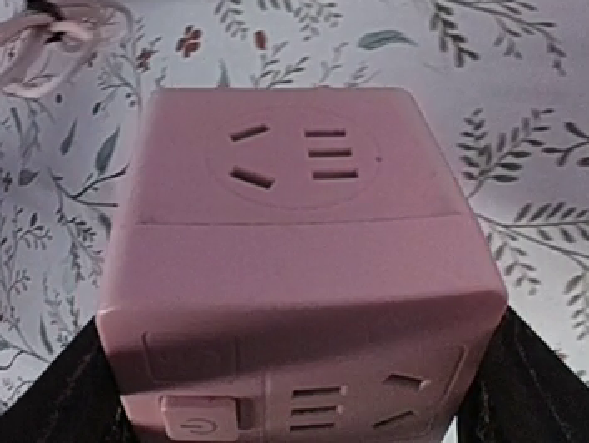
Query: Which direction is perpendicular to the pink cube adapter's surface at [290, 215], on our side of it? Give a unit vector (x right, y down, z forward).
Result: x=0.07, y=-0.70, z=-0.72
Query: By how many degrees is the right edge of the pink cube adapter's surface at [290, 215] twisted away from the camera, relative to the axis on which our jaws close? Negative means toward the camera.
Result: 5
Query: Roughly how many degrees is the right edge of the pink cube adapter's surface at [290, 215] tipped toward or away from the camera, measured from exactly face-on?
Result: 5° away
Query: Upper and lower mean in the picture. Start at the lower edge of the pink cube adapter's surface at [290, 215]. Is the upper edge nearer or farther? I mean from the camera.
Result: farther
